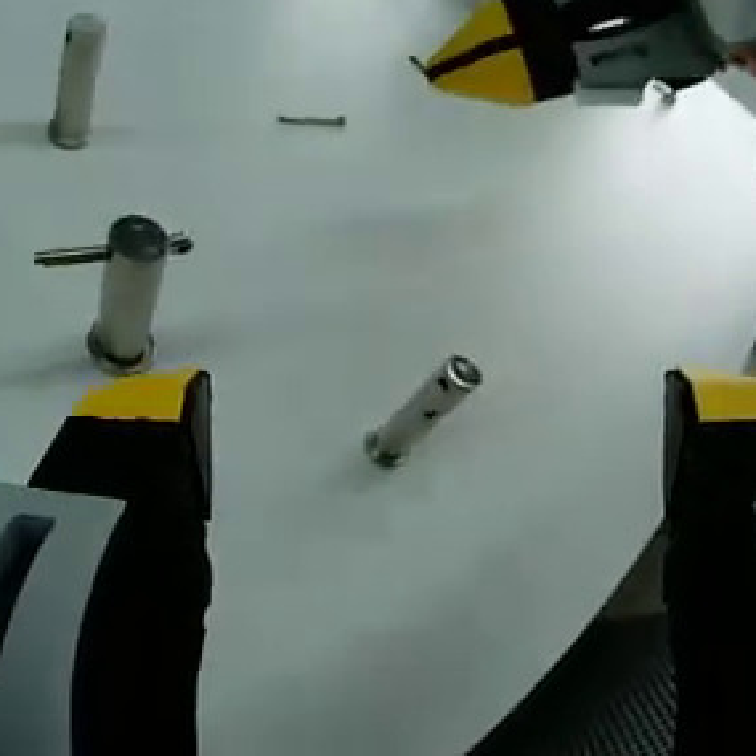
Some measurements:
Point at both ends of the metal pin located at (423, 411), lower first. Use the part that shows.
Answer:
(374, 459) and (470, 361)
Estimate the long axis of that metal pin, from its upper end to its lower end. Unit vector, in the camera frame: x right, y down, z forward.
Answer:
(-0.40, 0.52, 0.75)
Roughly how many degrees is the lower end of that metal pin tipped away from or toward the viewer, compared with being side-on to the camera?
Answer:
49 deg away
